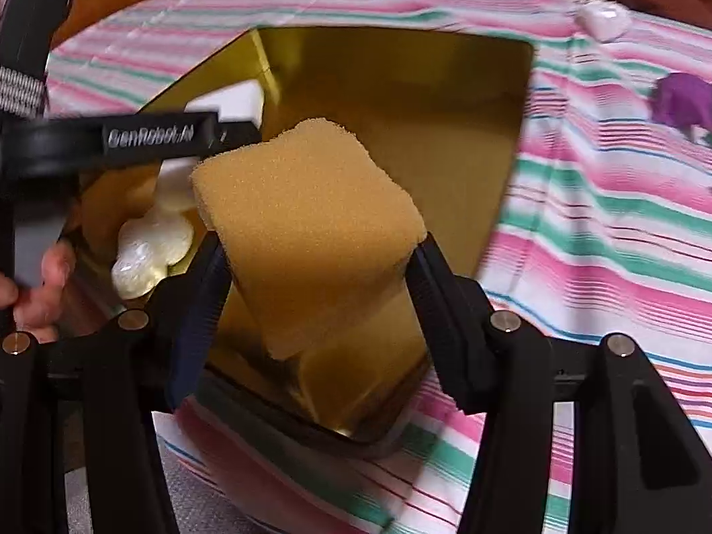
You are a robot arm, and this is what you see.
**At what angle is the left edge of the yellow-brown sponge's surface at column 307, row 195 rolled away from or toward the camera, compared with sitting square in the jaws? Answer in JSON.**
{"direction": "away", "degrees": 2}

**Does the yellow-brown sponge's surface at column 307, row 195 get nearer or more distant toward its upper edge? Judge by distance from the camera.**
More distant.

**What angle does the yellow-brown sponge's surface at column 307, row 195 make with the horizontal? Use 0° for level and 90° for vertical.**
12°.

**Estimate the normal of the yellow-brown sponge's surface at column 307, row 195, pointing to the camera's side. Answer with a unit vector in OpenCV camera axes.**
(0.05, -0.48, -0.88)

